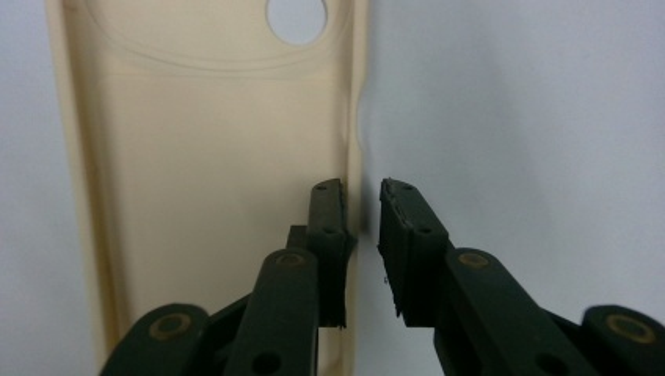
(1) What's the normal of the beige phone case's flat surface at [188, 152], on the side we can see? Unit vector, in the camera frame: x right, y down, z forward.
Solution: [0.13, 0.21, -0.97]
